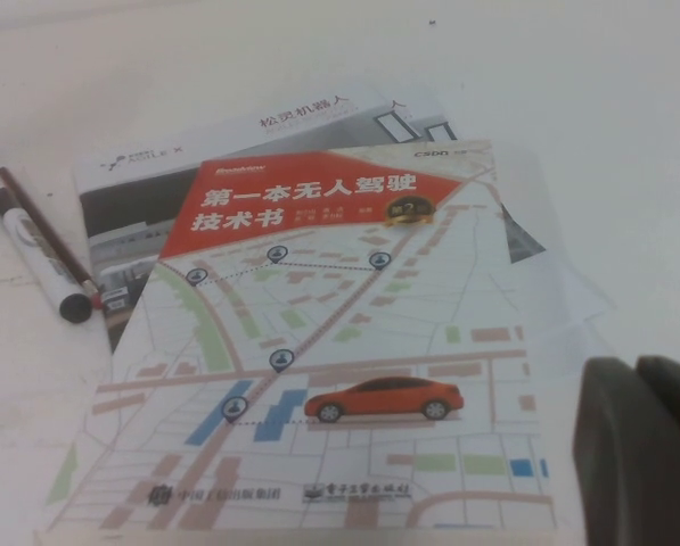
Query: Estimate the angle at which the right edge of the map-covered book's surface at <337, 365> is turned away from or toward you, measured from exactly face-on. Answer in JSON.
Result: {"direction": "toward", "degrees": 11}
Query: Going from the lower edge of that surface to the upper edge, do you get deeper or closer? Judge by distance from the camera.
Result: Deeper.
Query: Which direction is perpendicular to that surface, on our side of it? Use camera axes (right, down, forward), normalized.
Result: (-0.14, -0.76, -0.63)
